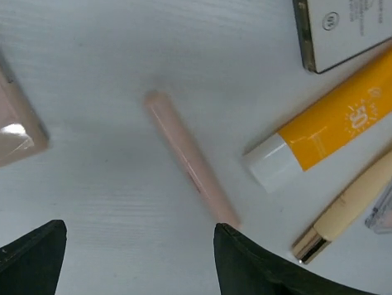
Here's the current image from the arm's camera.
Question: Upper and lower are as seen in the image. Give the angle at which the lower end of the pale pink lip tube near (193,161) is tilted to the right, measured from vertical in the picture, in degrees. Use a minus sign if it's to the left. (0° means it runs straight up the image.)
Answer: 31

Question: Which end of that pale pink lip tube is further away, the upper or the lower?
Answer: lower

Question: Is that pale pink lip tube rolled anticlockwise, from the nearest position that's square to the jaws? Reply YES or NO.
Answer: YES

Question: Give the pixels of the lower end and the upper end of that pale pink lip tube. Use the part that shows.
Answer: (235,230) and (150,91)

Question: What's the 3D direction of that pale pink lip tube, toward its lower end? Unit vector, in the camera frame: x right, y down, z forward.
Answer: (0.42, 0.72, 0.55)

